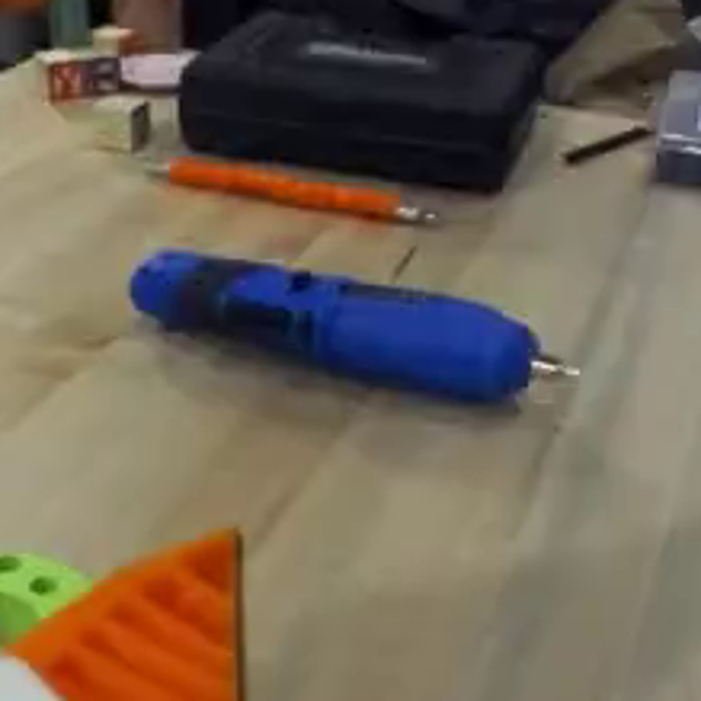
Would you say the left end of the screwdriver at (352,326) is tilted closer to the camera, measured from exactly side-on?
no
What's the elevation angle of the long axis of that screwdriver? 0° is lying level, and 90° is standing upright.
1°
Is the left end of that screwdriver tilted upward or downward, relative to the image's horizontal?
up
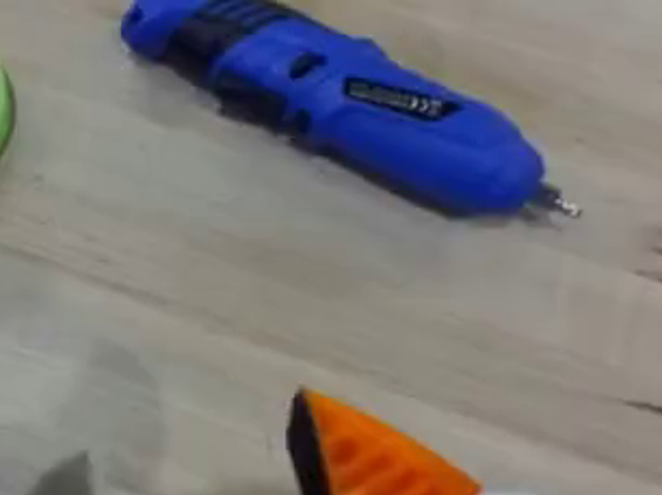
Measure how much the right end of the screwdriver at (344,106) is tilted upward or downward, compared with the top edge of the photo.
down by 23°
